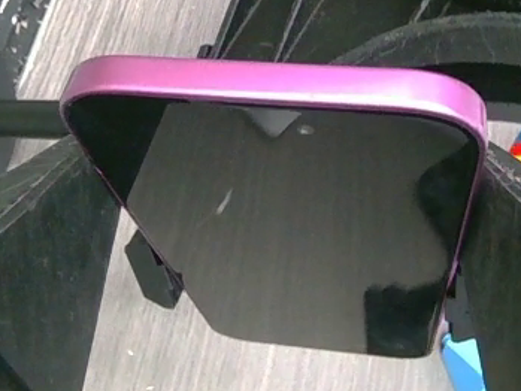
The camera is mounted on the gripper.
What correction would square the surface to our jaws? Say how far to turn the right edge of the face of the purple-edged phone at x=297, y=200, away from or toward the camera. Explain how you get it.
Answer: Normal (right, down, forward): [-0.15, 0.83, -0.53]
Line between the fingertips: [1.00, 0.01, -0.06]
Result: turn it away from the camera by 6°
